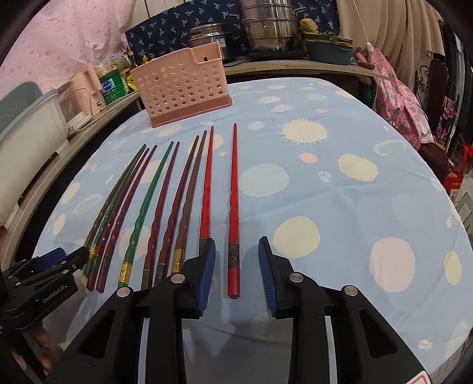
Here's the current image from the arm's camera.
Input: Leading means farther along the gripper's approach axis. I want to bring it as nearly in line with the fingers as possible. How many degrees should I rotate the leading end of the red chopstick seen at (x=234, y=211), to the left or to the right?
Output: 0°
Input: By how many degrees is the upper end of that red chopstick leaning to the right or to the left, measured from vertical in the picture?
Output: 0°
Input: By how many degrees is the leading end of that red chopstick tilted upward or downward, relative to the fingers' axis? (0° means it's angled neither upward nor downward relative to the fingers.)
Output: upward by 32°
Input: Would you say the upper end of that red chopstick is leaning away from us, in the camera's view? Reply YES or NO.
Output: YES
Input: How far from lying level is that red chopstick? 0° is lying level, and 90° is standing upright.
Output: 1°
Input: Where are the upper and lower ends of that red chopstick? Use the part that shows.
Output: (x=235, y=123) and (x=233, y=298)
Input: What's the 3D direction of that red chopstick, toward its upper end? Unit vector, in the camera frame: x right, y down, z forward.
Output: [0.00, -0.71, 0.70]
